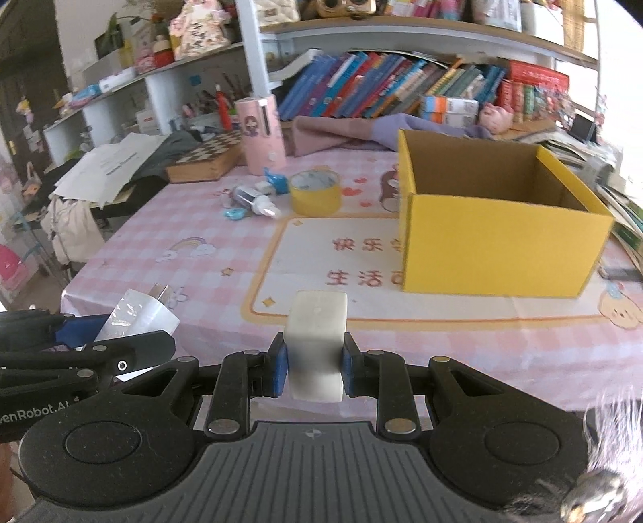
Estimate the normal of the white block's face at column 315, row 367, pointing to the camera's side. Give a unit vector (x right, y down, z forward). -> [-0.09, 0.38, -0.92]
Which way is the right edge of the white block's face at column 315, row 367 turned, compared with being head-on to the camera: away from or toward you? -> Toward
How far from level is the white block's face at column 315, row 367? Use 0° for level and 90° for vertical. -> 72 degrees
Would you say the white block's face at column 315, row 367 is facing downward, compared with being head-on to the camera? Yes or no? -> Yes
